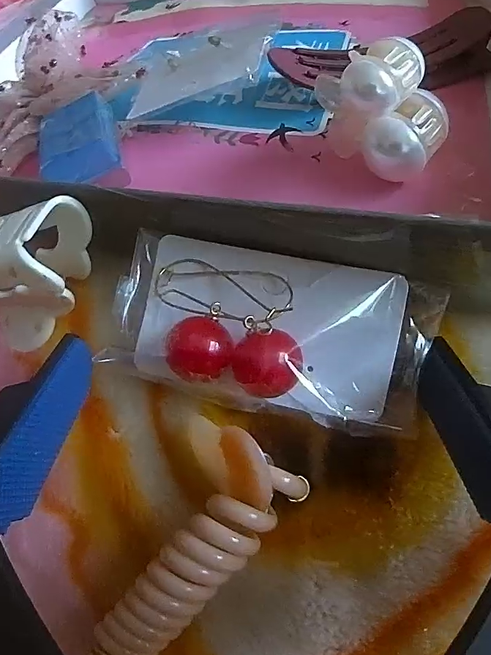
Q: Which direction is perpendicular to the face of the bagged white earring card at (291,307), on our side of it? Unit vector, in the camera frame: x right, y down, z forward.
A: (-0.20, -0.11, -0.97)
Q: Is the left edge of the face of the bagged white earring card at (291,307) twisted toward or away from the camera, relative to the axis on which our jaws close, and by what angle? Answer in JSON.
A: {"direction": "away", "degrees": 11}
